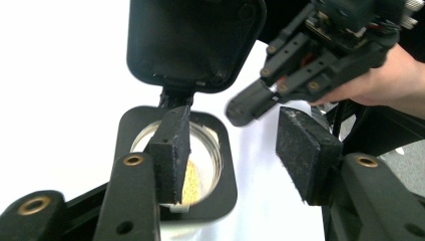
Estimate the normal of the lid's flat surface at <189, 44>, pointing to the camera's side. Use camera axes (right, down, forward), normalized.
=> (0.11, 0.77, -0.63)
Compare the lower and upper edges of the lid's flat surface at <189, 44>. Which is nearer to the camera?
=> the upper edge
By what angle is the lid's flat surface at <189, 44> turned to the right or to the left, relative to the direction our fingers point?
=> to the right by 8 deg
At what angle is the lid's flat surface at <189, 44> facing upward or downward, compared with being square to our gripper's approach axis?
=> downward by 33 deg
